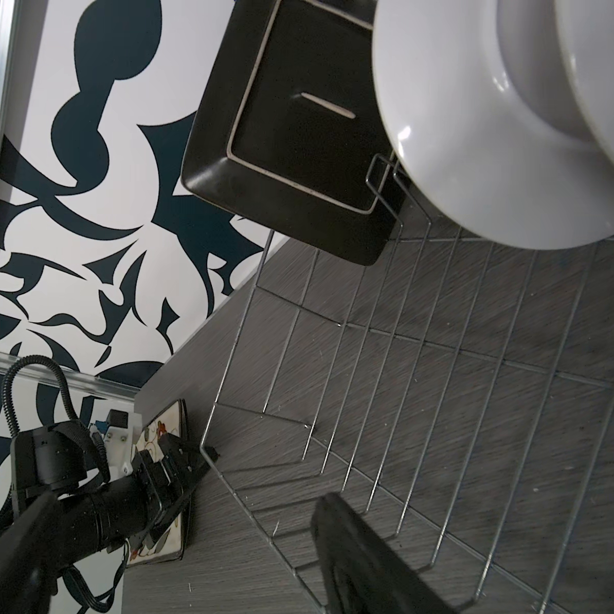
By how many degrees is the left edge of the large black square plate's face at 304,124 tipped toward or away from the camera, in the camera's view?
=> 20 deg toward
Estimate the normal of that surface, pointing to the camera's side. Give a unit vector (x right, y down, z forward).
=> x=0.36, y=0.07, z=-0.93
